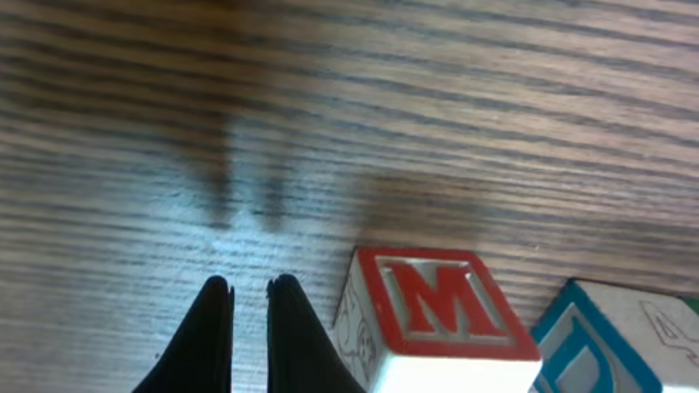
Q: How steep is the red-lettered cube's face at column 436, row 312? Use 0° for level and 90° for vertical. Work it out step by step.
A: Normal (right, down, forward): [0.16, -0.82, -0.55]
Up: [0.20, 0.57, -0.80]
Result: 90°.
